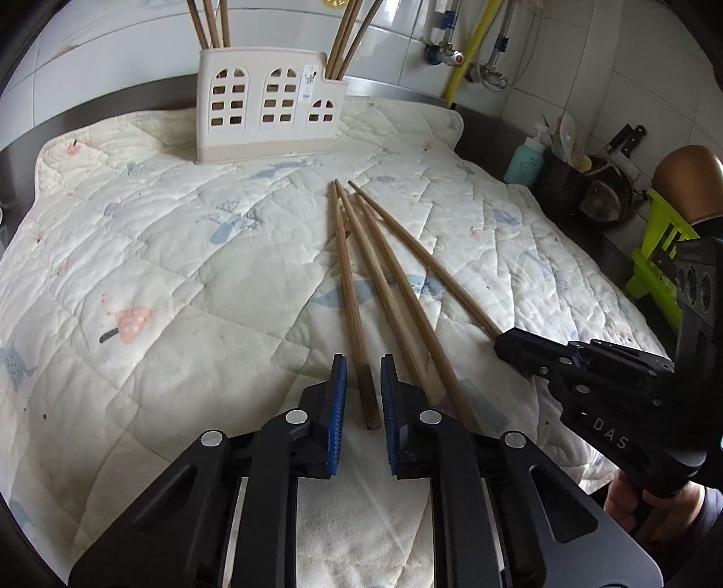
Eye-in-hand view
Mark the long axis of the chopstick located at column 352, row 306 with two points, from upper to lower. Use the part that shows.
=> column 332, row 183 and column 373, row 428
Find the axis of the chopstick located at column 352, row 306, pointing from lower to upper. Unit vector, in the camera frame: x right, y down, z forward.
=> (-0.15, -0.73, 0.67)
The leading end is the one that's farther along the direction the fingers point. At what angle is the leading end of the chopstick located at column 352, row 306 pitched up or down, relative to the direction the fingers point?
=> Up by 32°
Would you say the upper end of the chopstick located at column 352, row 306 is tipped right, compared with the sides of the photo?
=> No
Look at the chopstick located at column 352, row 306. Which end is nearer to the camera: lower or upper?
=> Lower
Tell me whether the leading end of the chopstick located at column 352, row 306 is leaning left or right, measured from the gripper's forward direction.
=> Left
